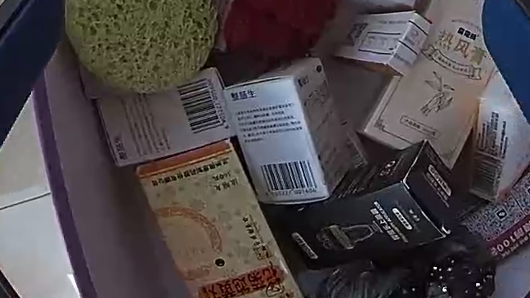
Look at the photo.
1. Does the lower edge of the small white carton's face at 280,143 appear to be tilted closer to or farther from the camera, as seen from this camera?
farther from the camera
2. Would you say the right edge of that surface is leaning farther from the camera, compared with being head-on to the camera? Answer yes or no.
no
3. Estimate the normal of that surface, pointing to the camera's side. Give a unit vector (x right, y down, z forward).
x=-0.42, y=0.35, z=-0.83
